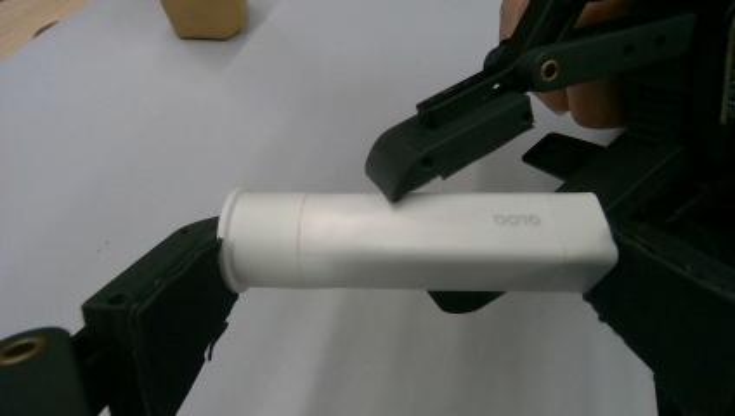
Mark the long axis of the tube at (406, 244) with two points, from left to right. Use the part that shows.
(216, 243) and (617, 246)
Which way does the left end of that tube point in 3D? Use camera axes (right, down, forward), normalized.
x=-1.00, y=-0.01, z=-0.01
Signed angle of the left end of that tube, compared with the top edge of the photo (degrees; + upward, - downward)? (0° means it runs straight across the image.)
0
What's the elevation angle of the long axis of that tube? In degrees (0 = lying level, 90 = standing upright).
5 degrees
